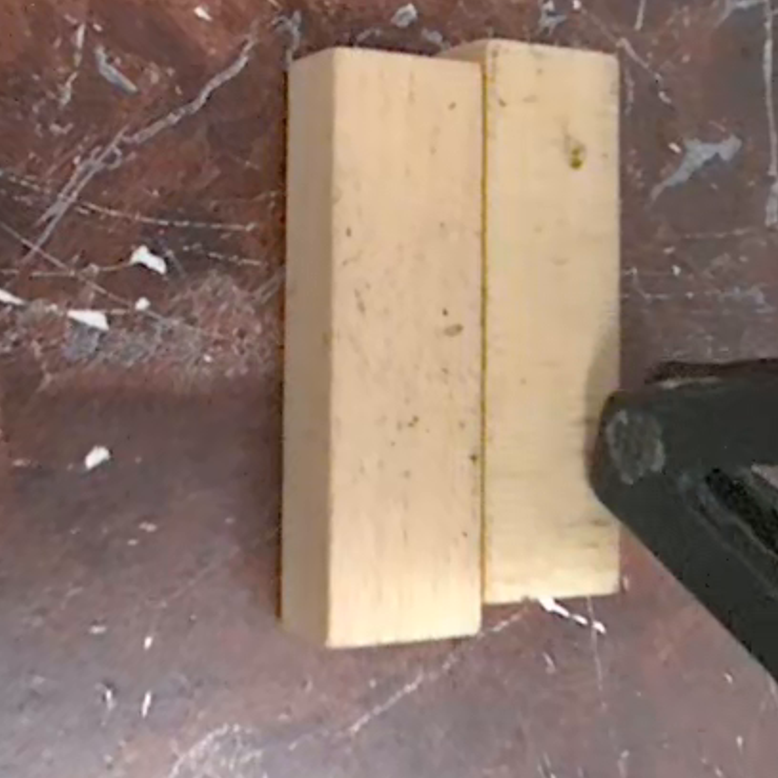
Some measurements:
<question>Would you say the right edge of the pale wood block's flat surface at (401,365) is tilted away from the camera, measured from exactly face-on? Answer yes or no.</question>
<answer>yes</answer>
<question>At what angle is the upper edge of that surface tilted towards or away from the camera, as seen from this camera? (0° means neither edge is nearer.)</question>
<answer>towards by 2 degrees</answer>
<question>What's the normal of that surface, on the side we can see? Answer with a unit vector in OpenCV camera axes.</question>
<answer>(0.52, 0.05, -0.85)</answer>
